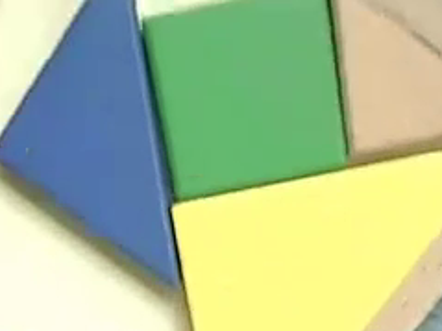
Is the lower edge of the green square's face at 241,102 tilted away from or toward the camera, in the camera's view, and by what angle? 6° toward
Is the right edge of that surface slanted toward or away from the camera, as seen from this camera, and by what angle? 5° away
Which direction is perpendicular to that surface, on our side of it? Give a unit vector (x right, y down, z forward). x=0.06, y=-0.03, z=-1.00
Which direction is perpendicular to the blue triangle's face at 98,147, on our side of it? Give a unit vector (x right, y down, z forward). x=-0.01, y=-0.02, z=-1.00
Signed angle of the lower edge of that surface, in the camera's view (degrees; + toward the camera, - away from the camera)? 2
